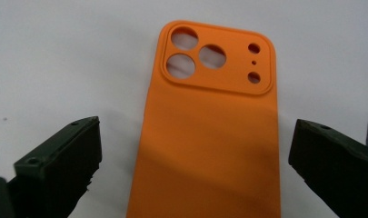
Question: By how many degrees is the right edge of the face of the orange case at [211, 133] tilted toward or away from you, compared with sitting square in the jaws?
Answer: away from me by 4 degrees

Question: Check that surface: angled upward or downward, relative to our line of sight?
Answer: upward

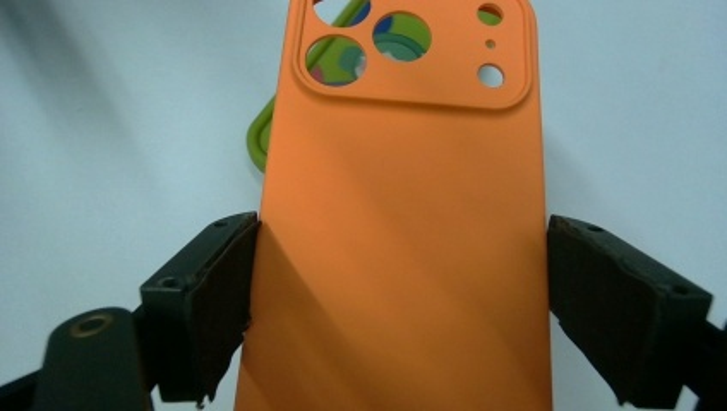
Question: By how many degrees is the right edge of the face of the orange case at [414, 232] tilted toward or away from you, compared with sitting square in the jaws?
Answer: 0 degrees

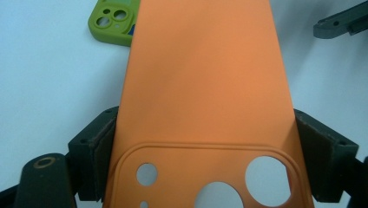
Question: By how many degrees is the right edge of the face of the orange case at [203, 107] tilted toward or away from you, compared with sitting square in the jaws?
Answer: toward me by 1 degree

